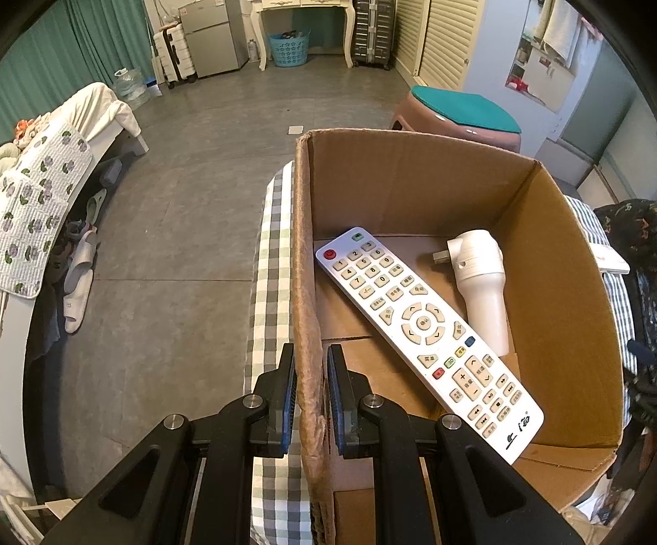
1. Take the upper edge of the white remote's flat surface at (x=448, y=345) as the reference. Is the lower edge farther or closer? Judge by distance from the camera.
Closer
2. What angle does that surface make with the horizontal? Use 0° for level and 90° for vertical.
12 deg
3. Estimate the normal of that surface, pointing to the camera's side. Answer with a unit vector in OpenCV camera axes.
(-0.14, -0.55, -0.82)
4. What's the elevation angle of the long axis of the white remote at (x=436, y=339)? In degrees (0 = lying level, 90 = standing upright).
11 deg
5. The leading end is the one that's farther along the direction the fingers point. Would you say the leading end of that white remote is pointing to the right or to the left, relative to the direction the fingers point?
To the left
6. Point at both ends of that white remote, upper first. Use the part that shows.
(x=329, y=237) and (x=530, y=446)
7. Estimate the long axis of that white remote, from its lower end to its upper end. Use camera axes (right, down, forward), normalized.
(-0.60, -0.62, 0.51)
